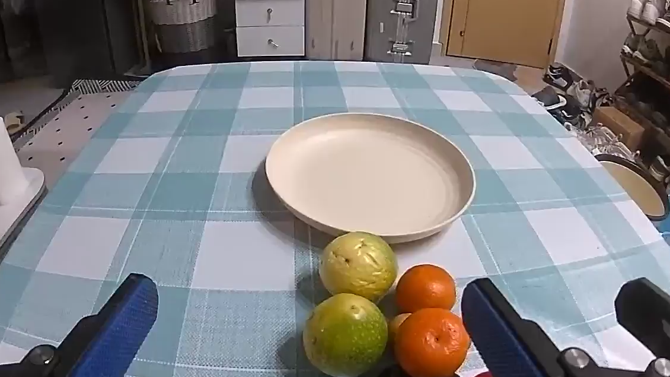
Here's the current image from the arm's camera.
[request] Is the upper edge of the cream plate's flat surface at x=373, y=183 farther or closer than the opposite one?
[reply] farther
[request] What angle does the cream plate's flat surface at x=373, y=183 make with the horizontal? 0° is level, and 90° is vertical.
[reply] 2 degrees
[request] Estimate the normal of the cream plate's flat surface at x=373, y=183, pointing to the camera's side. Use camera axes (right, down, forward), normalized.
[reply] (0.06, -0.77, -0.64)
